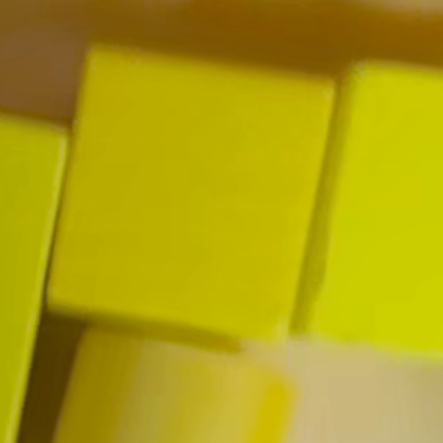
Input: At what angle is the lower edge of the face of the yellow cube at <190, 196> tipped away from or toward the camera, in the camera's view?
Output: toward the camera by 3°
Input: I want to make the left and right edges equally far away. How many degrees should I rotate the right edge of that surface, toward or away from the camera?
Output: turn it toward the camera by 5°
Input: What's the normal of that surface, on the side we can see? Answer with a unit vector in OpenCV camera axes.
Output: [0.12, -0.02, -0.99]
